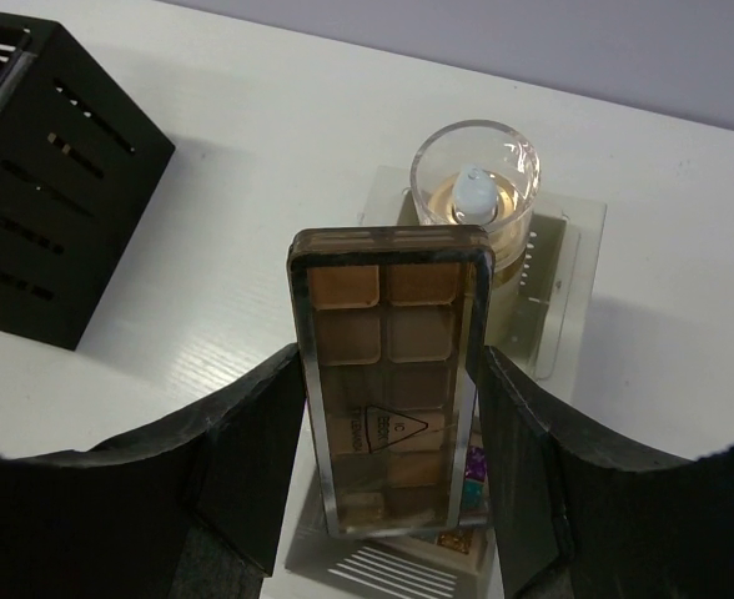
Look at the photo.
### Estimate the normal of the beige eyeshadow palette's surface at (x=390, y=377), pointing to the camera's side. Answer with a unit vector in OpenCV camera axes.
(-0.05, 0.58, -0.82)

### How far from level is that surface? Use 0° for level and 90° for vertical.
55°

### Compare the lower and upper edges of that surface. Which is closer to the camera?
Upper

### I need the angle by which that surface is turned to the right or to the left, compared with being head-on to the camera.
Left by 1°

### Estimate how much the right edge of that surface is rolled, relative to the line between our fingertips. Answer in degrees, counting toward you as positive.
-1

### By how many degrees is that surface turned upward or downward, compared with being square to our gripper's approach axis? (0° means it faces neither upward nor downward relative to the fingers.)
Up by 15°

